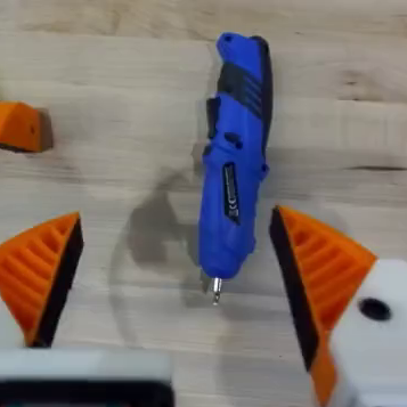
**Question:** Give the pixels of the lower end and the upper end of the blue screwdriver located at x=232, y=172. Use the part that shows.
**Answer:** x=215, y=303 and x=250, y=34

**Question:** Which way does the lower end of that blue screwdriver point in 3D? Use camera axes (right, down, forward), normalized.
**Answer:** x=-0.13, y=0.99, z=-0.02

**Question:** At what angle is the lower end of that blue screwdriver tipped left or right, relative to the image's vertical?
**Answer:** Left by 7°

